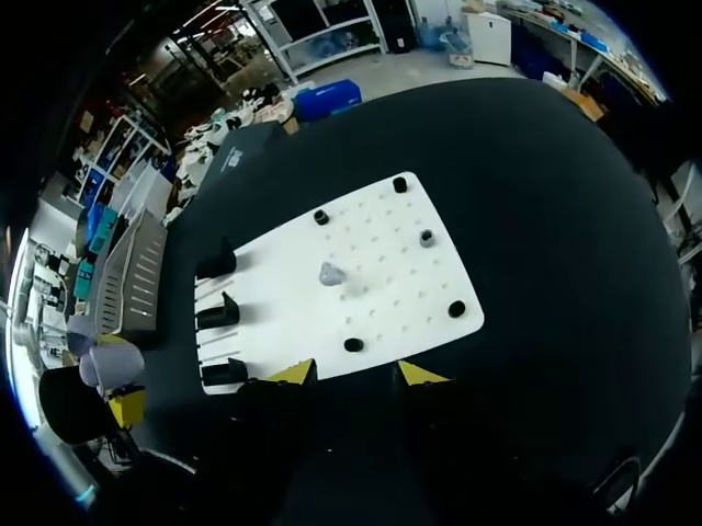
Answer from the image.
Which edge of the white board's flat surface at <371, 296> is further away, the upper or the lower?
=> the upper edge
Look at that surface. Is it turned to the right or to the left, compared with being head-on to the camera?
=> to the left
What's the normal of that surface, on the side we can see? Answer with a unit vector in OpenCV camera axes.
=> [-0.31, -0.34, -0.89]
